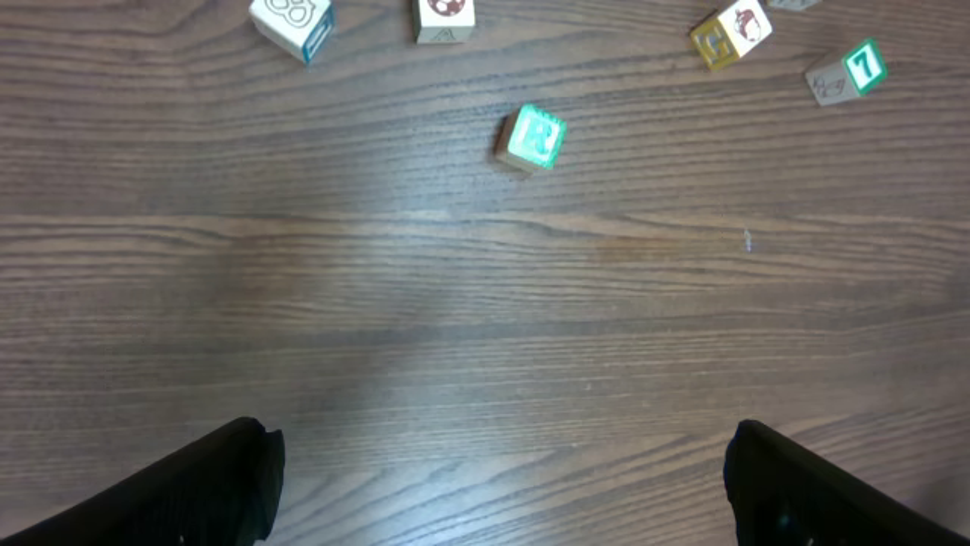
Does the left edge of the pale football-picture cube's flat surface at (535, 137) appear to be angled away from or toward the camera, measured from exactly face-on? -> toward the camera
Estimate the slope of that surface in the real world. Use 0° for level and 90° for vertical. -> 2°
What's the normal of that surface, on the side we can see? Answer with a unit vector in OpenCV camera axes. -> (0.20, 0.11, -0.97)
